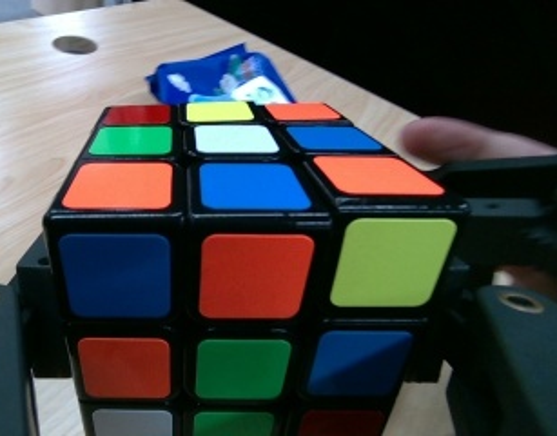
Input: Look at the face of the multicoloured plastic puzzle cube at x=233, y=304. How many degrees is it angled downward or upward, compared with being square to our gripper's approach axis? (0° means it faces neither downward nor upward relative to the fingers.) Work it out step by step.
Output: Normal (right, down, forward): [0.19, 0.48, -0.86]
Fingers: [-0.23, -0.30, 0.92]
Result: downward by 11 deg
